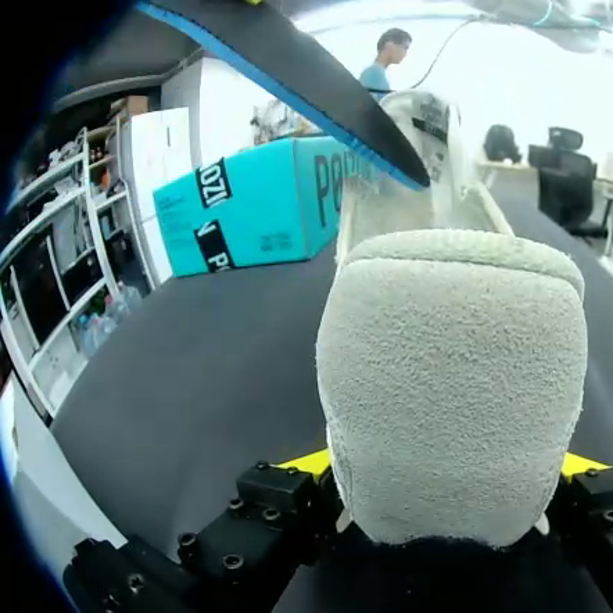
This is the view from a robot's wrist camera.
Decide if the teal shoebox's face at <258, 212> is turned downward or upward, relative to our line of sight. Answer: downward
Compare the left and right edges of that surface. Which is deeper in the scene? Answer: the left edge
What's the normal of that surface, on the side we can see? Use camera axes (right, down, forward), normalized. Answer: [-0.33, 0.55, -0.77]
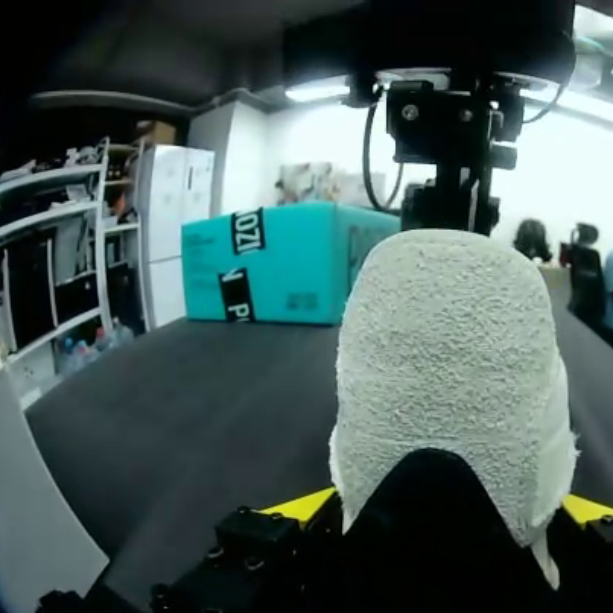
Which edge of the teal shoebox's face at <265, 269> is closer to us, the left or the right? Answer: the right edge
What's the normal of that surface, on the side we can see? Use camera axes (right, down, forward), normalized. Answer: [-0.44, 0.23, -0.87]
